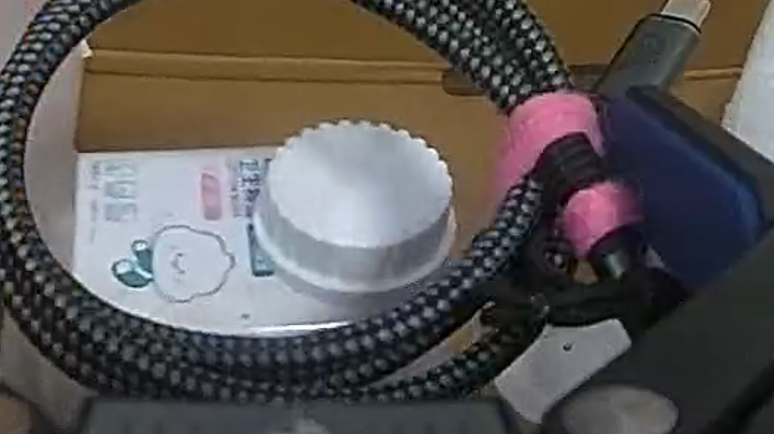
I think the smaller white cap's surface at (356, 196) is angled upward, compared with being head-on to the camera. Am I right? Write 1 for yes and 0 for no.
1
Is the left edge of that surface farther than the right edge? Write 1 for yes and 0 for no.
0
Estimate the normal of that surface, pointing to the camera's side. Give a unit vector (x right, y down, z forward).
x=0.13, y=-0.63, z=-0.77
